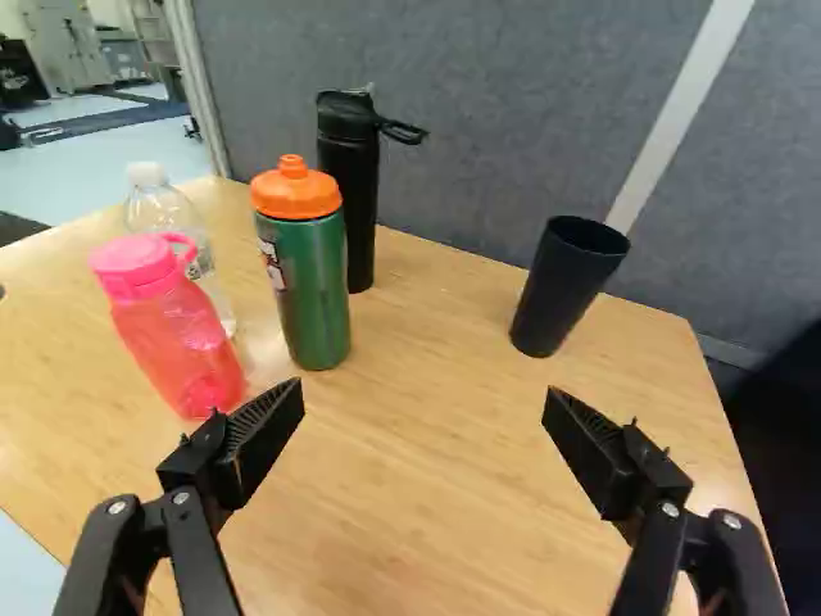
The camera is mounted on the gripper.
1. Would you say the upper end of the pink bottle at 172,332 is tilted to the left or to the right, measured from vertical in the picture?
Left
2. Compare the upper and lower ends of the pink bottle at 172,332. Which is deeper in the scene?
Lower
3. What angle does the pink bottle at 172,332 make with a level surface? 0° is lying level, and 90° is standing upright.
84 deg
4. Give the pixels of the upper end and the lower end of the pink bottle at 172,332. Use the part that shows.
123,237 and 217,417
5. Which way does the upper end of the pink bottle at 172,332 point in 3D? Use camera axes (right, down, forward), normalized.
[0.06, -0.82, -0.57]
